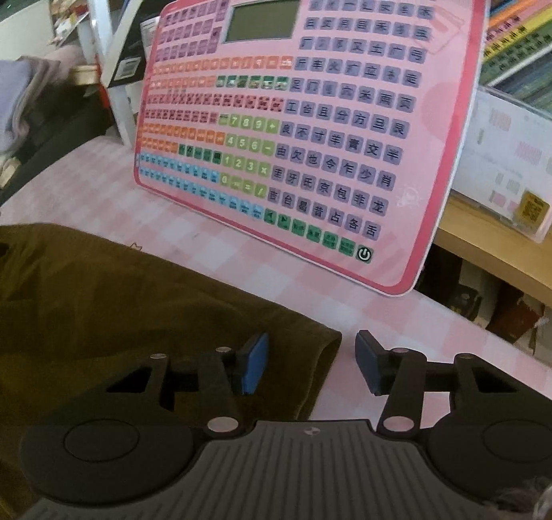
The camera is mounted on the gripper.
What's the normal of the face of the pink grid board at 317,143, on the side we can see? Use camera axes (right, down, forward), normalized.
(-0.58, 0.27, -0.77)

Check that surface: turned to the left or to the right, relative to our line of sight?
Left

